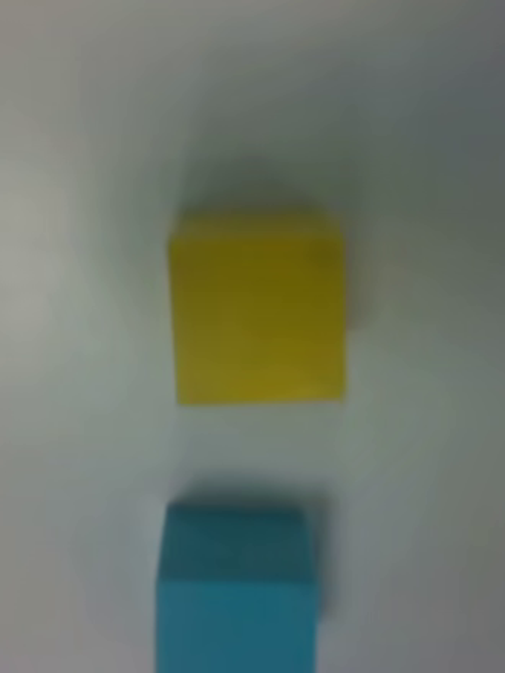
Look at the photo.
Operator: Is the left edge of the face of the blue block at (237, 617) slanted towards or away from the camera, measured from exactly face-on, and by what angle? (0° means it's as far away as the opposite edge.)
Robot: Towards by 3 degrees
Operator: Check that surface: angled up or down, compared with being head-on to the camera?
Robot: Down
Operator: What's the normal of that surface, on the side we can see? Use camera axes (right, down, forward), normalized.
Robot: x=0.06, y=0.25, z=-0.97
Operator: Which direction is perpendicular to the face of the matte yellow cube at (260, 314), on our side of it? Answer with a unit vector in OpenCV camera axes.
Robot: x=0.04, y=0.22, z=-0.98
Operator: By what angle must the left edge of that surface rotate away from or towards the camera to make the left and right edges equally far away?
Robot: Turn it away from the camera by 3 degrees
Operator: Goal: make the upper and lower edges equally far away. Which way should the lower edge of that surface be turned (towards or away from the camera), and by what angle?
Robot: Turn it towards the camera by 11 degrees
